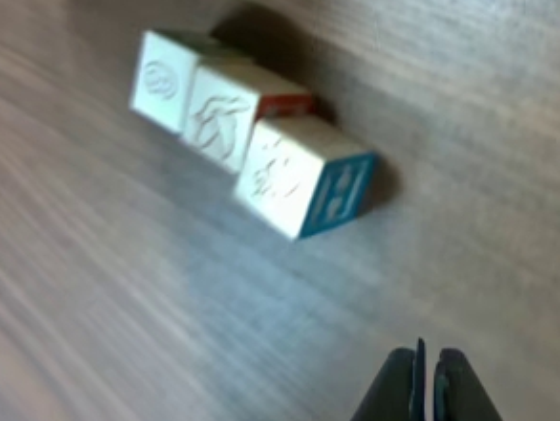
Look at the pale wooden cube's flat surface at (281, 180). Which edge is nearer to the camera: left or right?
right

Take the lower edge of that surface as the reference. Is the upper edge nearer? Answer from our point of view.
yes

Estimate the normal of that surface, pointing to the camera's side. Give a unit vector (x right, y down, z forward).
(-0.65, 0.19, -0.73)

